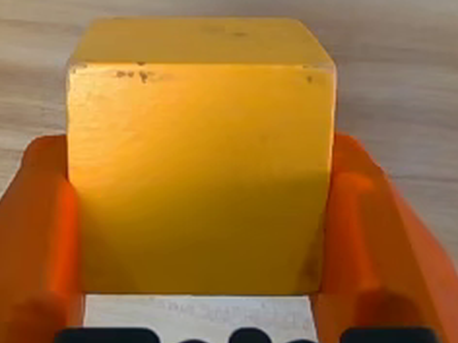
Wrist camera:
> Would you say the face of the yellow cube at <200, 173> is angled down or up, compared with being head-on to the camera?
Down
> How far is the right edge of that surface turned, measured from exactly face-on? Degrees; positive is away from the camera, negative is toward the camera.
2
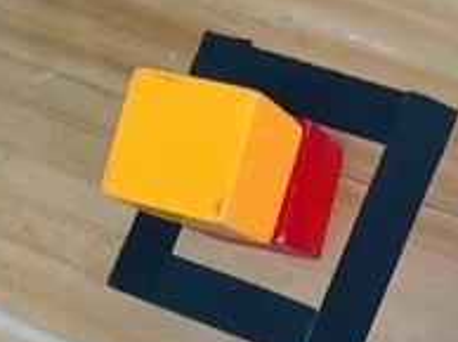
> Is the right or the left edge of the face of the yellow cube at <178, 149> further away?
Left
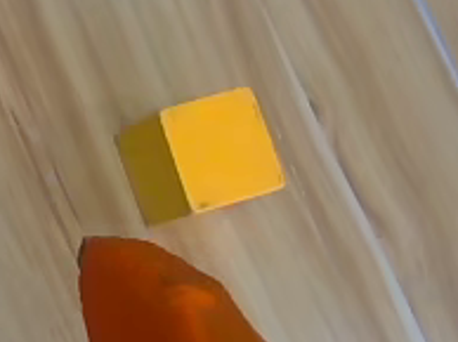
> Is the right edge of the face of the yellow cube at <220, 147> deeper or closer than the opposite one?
Deeper
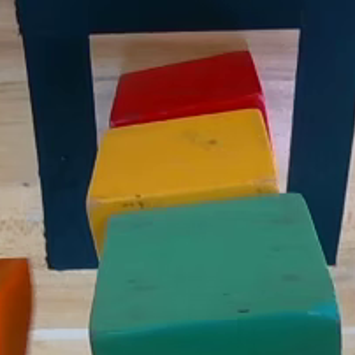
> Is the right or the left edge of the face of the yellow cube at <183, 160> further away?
Left
